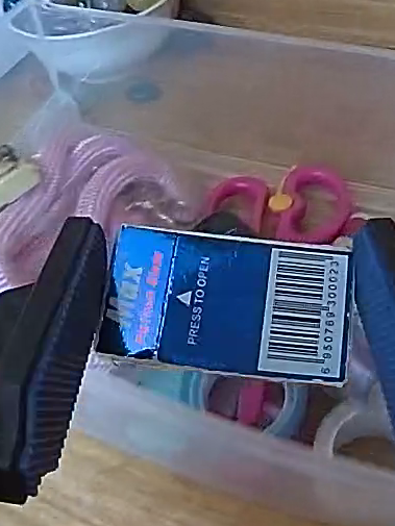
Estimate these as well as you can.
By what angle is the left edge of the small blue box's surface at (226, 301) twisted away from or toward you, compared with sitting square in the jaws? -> 1 degree away from me
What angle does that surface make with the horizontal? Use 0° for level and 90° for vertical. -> 19 degrees
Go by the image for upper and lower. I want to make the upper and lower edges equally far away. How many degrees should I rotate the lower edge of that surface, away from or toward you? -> turn it 15 degrees away from me
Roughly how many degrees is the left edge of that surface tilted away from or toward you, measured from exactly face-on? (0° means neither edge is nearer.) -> 0 degrees
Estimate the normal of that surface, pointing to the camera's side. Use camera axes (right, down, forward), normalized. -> (-0.05, -0.31, -0.95)
